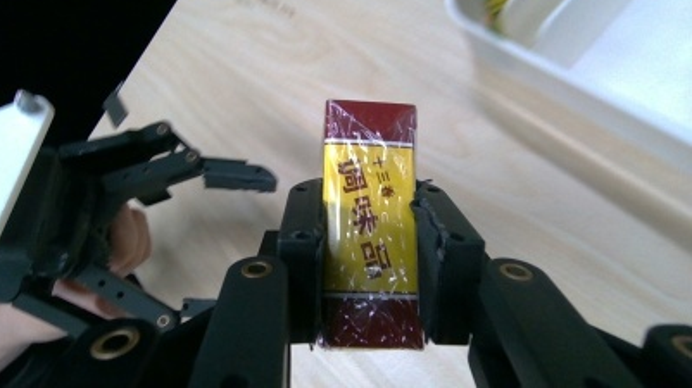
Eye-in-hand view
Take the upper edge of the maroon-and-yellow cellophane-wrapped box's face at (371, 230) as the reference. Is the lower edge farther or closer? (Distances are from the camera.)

Closer.

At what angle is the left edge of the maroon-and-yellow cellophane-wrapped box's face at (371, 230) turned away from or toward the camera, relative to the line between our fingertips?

Away by 1°.

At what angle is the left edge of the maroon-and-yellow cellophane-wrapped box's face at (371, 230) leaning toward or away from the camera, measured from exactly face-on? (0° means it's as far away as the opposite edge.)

Toward by 6°.

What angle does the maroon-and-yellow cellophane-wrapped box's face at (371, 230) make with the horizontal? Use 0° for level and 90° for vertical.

27°.

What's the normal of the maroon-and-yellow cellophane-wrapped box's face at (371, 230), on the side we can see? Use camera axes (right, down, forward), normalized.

[0.04, -0.23, -0.97]

